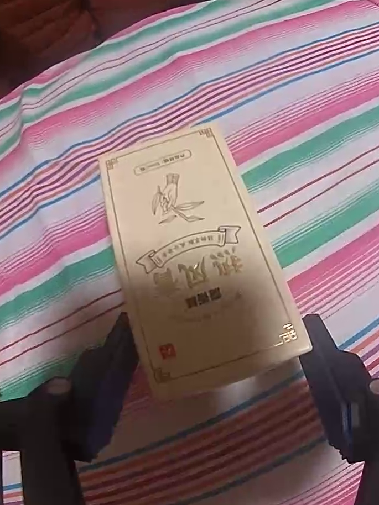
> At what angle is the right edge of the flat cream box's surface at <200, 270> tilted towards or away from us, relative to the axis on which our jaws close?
Towards us by 8 degrees.
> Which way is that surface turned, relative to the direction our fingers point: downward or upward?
Upward.
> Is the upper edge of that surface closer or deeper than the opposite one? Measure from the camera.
Deeper.
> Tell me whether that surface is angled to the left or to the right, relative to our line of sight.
To the left.
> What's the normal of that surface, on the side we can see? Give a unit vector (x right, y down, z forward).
x=-0.21, y=-0.39, z=-0.89
